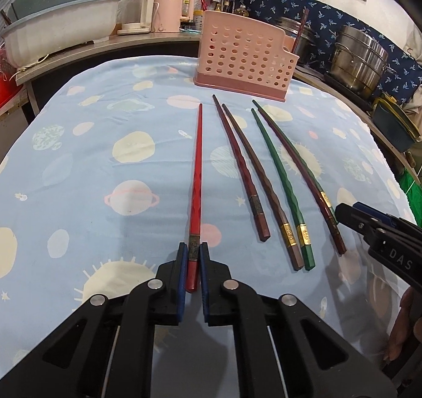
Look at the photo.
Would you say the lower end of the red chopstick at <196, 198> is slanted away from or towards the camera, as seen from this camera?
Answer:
towards
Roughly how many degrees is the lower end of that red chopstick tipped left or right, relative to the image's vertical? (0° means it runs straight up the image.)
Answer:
left by 3 degrees
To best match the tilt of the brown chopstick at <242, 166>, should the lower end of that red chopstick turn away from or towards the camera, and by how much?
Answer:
turn it away from the camera by 3 degrees
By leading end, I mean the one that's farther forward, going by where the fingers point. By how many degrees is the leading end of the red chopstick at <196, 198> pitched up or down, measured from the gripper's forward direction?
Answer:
up by 38 degrees
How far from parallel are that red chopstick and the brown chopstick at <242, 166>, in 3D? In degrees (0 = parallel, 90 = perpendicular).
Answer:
9 degrees
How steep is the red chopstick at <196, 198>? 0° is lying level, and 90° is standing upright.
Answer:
2 degrees
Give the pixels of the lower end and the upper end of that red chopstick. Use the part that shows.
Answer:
<191, 292> and <200, 103>
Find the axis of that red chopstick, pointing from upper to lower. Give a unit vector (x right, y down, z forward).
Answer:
[0.01, 0.80, -0.60]
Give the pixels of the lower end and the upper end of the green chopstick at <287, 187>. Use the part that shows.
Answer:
<311, 269> and <251, 108>
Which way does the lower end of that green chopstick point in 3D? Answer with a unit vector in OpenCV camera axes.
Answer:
[0.07, 0.81, -0.58]
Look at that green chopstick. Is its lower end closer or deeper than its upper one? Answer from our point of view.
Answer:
closer
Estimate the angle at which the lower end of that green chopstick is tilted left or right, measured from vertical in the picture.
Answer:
right by 21 degrees
